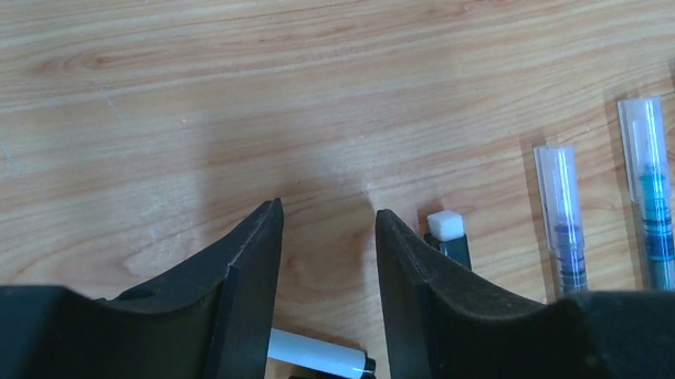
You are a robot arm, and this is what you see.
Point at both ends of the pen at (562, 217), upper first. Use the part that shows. (551, 144) and (574, 293)
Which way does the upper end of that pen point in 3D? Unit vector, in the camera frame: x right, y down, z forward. [-0.20, -0.97, -0.16]
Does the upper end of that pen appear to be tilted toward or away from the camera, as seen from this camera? toward
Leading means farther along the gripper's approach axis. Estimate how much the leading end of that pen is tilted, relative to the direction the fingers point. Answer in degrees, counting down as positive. -46
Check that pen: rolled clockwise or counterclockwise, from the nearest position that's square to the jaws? counterclockwise
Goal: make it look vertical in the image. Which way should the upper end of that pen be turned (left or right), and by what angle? turn it 9 degrees right
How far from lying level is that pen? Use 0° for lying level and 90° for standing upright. 0 degrees
